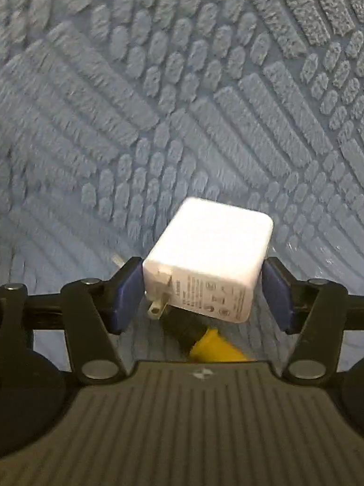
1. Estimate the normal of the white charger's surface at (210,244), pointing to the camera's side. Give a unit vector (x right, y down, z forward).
[0.01, -0.63, -0.77]
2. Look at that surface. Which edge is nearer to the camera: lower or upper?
Lower
